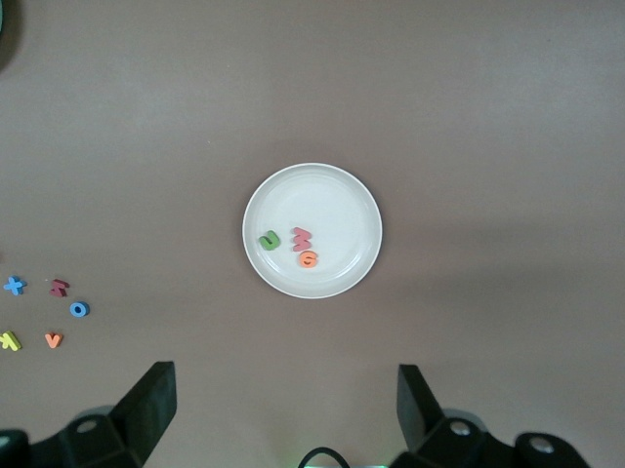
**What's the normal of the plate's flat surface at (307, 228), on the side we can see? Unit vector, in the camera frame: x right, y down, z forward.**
x=-0.02, y=0.21, z=-0.98

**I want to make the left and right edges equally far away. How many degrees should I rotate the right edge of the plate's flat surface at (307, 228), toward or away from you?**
Turn it 2° away from me.

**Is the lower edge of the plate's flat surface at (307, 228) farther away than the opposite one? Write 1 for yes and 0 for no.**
1

